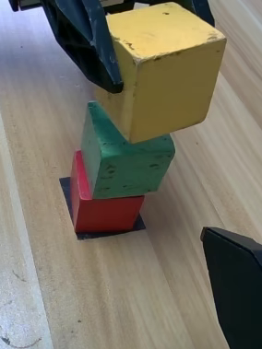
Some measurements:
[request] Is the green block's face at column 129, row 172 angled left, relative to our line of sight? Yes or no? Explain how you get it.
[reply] Normal (right, down, forward): (0.23, 0.77, -0.59)
Result: No.
